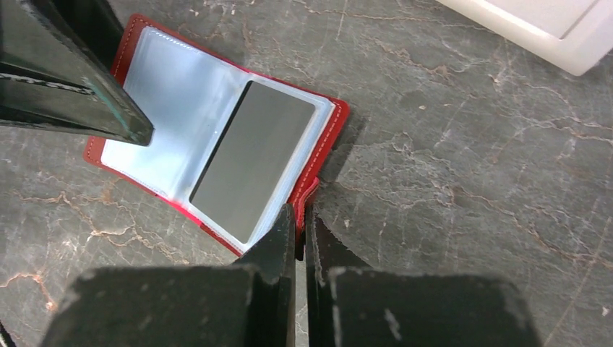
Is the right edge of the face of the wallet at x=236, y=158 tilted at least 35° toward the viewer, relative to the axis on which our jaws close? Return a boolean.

false

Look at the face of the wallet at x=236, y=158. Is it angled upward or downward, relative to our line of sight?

up

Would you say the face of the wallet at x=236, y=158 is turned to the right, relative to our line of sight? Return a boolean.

false

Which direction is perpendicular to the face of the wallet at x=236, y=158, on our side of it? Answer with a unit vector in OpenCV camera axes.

x=-0.38, y=-0.15, z=-0.91

